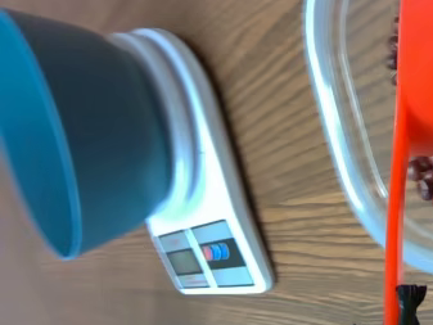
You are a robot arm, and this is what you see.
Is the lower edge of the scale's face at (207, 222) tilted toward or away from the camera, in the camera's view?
Away

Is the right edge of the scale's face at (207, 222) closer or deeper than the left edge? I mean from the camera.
Closer

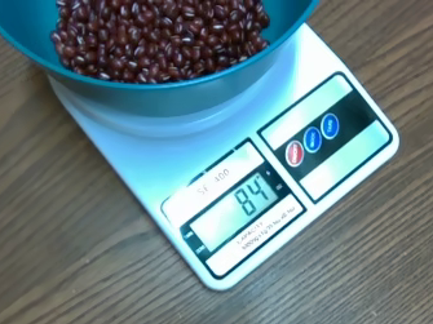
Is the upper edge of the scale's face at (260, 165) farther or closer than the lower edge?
Farther

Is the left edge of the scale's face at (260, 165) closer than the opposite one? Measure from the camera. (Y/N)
Y

